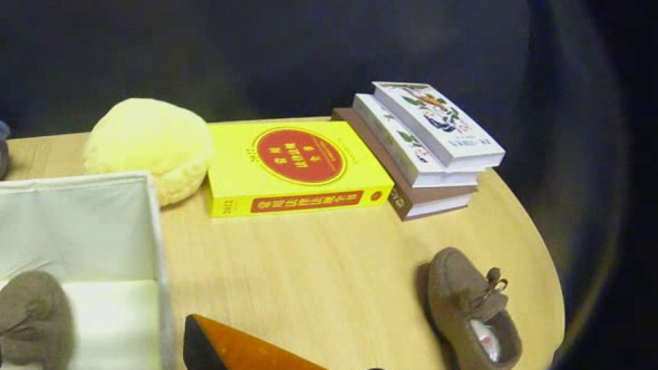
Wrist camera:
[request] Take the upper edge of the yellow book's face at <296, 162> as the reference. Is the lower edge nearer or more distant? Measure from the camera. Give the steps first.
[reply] Normal (right, down, forward): x=0.29, y=-0.72, z=-0.63
Result: Nearer
